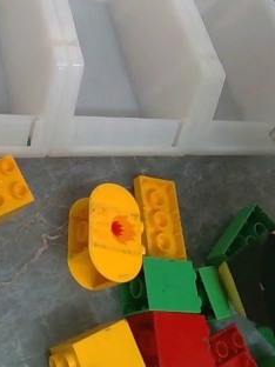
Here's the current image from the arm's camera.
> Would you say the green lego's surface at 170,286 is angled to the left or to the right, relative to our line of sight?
Right.
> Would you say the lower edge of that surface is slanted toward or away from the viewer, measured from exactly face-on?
Toward.
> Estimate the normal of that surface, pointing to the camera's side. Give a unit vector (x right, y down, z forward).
[0.54, -0.36, -0.76]
